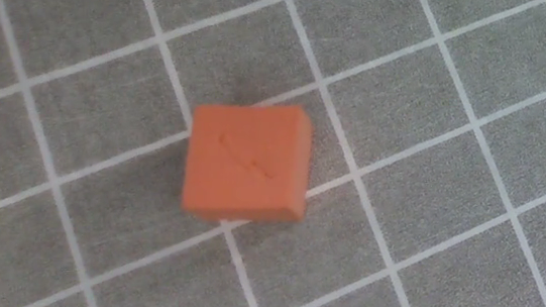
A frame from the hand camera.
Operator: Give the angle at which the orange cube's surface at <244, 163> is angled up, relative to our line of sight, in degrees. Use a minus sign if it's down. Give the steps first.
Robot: Normal (right, down, forward): (-0.14, -0.18, -0.97)
Result: 10
